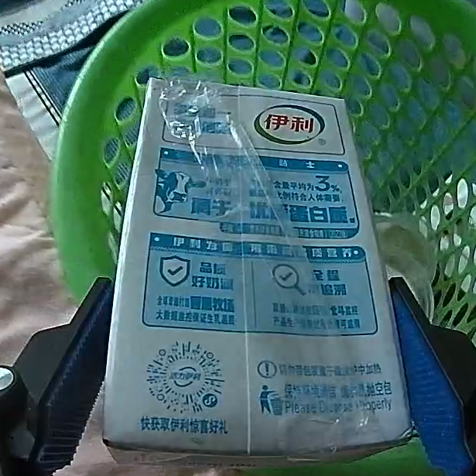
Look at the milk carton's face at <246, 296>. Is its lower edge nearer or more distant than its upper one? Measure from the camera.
Nearer
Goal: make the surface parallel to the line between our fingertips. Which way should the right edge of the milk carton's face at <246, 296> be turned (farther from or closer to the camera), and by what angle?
Turn it 9° closer to the camera
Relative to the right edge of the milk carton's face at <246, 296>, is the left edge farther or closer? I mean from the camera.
Closer
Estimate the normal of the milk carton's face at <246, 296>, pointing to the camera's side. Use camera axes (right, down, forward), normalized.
(0.16, -0.52, -0.84)
